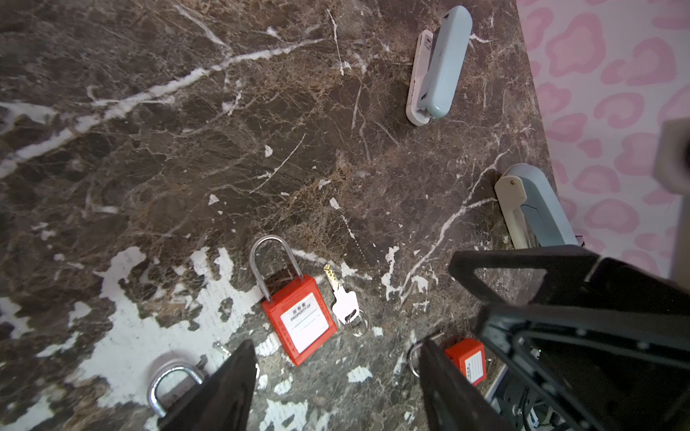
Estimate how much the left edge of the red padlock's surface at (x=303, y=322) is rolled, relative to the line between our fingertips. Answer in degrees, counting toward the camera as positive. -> 30
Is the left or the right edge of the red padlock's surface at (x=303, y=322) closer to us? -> Left.
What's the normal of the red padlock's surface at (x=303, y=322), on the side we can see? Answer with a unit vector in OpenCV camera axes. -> (0.54, -0.05, -0.84)
